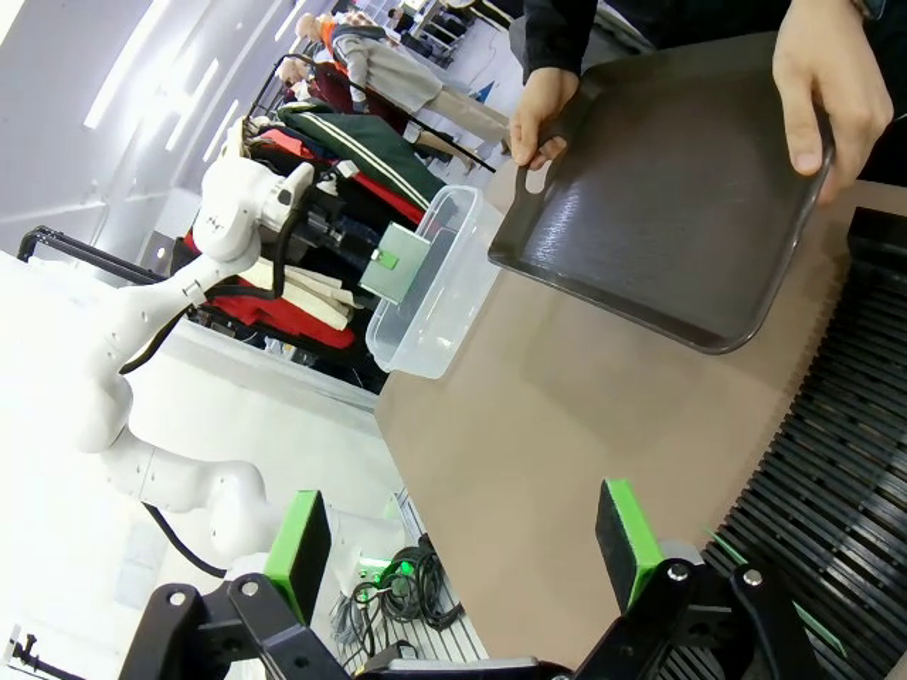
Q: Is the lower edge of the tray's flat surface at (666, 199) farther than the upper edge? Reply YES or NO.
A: NO
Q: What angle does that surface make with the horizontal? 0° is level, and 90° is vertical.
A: 2 deg.
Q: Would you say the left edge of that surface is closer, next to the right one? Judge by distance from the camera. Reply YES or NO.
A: NO
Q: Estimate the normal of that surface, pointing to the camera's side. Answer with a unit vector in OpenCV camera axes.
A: x=-0.84, y=-0.35, z=-0.41
